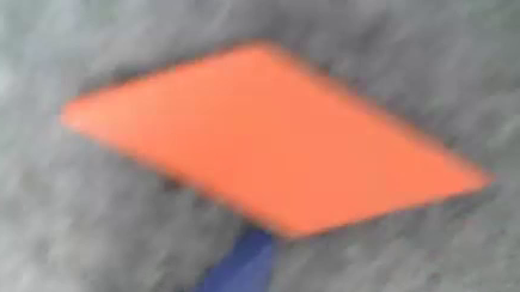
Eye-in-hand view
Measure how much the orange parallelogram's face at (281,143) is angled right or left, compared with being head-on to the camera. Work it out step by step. Normal (right, down, forward): x=0.14, y=0.31, z=-0.94
Result: right by 11°
